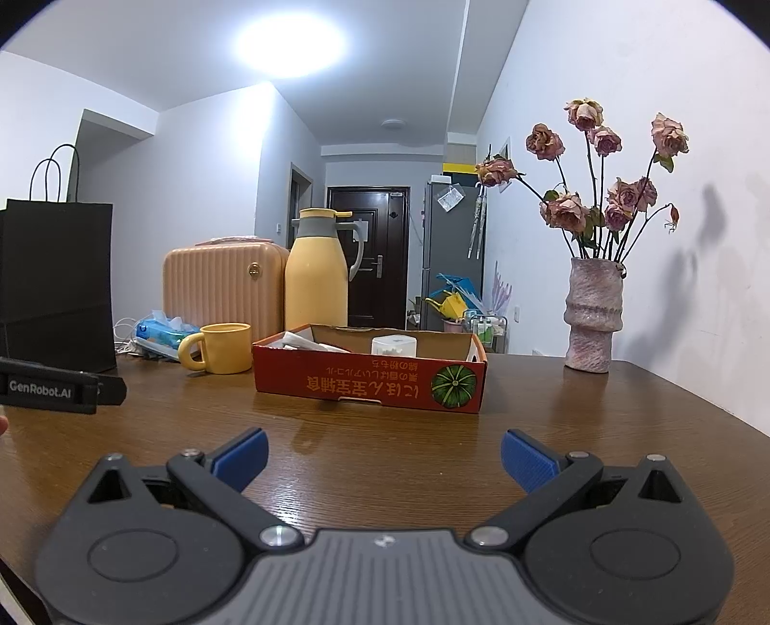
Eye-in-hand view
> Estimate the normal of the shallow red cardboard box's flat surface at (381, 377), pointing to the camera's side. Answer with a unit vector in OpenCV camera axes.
x=-0.17, y=0.16, z=-0.97
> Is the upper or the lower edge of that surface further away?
Lower.
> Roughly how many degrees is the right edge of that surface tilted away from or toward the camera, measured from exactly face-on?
Toward by 11 degrees.
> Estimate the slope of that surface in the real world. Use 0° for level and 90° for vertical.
88 degrees.
